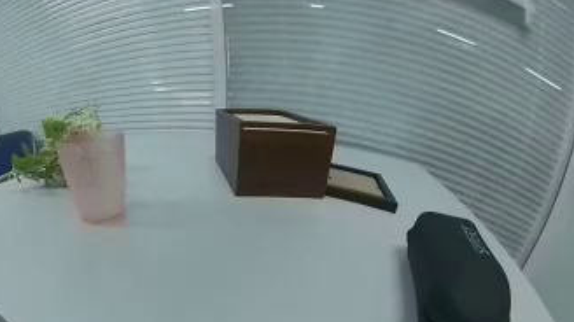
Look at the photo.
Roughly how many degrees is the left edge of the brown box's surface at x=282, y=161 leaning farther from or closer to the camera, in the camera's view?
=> 19° closer to the camera
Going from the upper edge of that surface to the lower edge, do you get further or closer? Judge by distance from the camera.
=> Further
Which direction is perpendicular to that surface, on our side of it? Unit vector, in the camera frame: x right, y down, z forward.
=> [0.34, 0.25, -0.91]
